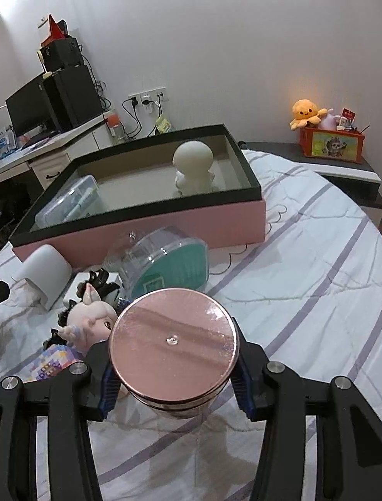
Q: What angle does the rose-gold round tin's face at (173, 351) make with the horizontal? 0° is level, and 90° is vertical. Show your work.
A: Normal (right, down, forward): [-0.01, -0.65, -0.76]
Up: [-0.16, -0.71, -0.69]
Result: 10 degrees
